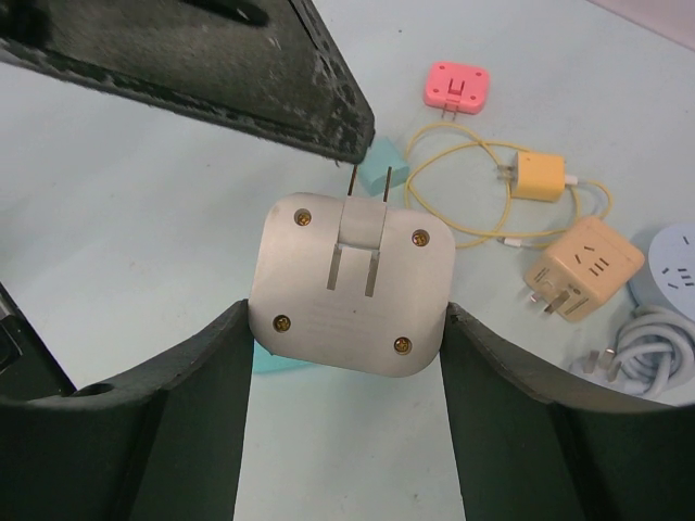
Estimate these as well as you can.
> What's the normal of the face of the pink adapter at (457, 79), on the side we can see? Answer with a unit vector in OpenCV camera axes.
[-0.06, -0.40, -0.92]
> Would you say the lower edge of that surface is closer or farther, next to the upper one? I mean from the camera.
closer
